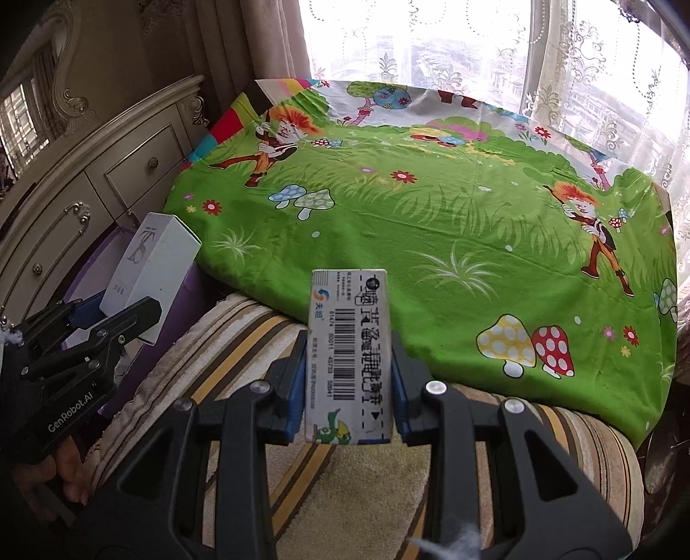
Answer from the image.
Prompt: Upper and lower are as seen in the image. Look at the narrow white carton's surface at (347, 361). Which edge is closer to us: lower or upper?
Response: The lower edge

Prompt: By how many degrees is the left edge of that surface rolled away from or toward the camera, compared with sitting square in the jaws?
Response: Away from the camera by 3 degrees

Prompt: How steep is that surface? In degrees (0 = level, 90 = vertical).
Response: 7 degrees

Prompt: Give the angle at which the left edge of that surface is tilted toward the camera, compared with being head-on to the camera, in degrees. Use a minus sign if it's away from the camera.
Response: -3

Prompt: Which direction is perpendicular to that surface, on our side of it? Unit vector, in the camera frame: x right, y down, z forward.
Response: (-0.06, -0.50, -0.86)

